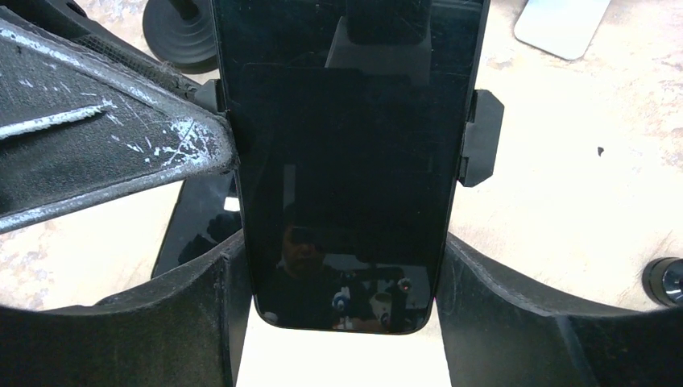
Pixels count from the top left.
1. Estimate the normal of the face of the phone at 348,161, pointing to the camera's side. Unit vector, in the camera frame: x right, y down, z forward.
(-0.03, 0.40, -0.91)
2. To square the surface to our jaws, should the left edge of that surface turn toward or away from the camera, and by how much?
turn it toward the camera by 1°
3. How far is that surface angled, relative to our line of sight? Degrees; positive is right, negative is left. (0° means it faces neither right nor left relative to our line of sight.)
-1
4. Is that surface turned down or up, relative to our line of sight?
down
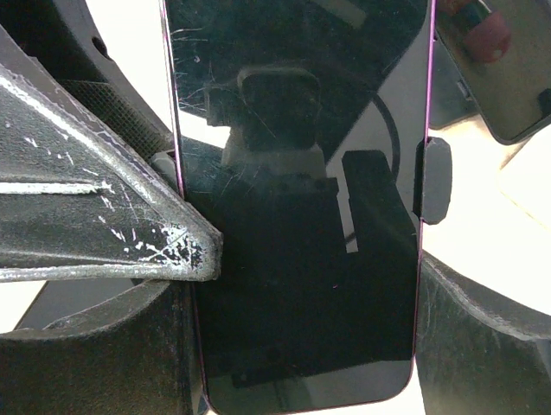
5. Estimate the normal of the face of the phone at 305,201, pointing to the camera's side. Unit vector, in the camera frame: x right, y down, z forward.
(0.02, 0.20, -0.98)
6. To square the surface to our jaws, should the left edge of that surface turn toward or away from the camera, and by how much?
turn it away from the camera by 7°
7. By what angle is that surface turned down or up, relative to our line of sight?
down by 11°
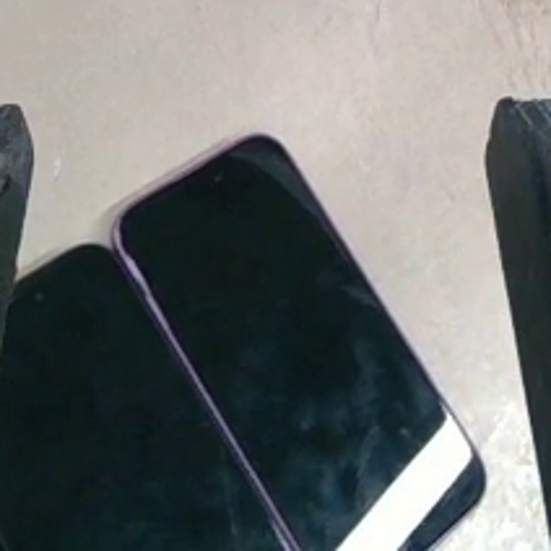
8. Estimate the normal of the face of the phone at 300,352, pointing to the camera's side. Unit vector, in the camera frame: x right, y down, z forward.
(0.34, -0.20, -0.92)
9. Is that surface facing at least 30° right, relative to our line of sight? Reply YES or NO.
NO
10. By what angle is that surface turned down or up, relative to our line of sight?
up by 9°
